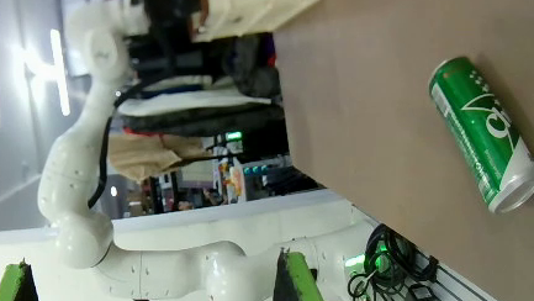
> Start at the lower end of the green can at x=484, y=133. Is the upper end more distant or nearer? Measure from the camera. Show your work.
Ends: upper x=441, y=63; lower x=520, y=205
Axis, lower to upper (right, down, forward): x=-0.21, y=-0.78, z=0.58
Result: more distant
